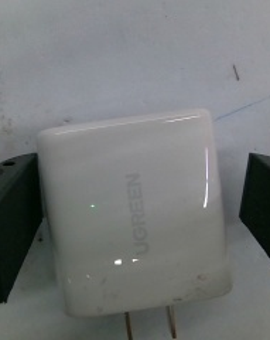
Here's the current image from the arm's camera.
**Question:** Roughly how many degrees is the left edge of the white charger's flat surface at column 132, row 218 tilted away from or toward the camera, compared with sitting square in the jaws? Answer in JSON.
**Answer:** {"direction": "toward", "degrees": 1}

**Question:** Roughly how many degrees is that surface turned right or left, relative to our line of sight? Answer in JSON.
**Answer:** {"direction": "right", "degrees": 4}

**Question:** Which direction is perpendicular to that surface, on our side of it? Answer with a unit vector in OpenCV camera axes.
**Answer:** x=0.08, y=0.01, z=-1.00

